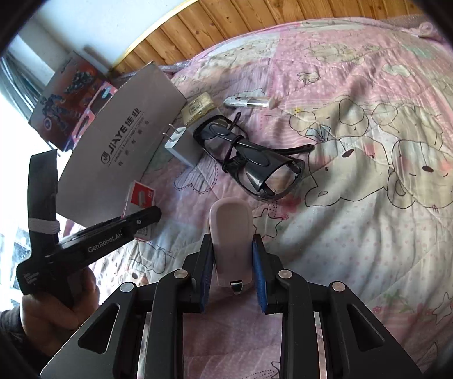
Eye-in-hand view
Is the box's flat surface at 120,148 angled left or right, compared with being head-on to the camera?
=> Right
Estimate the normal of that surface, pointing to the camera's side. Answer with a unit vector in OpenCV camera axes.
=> [0.82, 0.07, -0.56]
